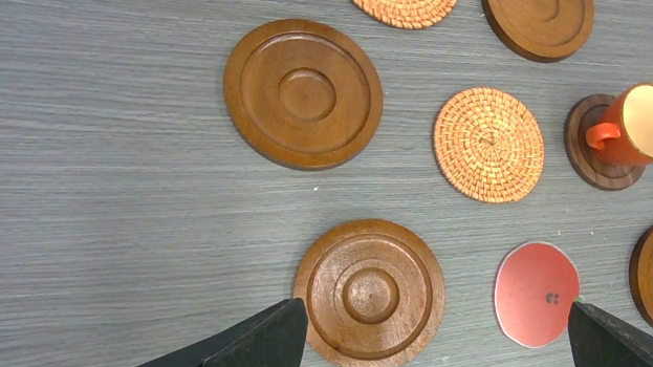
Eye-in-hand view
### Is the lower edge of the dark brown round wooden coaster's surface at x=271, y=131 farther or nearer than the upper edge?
Nearer.

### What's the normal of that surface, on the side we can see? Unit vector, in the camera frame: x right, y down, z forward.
[0.11, -0.23, -0.97]

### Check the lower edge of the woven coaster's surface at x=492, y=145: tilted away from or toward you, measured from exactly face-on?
Toward me.

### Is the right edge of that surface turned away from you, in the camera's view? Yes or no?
Yes.

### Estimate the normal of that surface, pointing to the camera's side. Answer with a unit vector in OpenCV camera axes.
[0.07, -0.24, -0.97]

